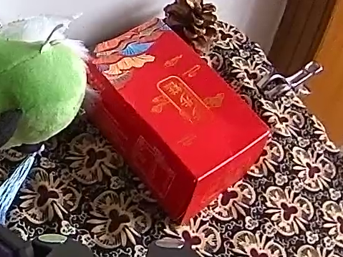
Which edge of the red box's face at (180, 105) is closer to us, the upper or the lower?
Lower
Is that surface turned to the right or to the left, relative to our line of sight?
Right
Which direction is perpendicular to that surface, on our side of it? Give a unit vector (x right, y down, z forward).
(0.26, -0.67, -0.70)
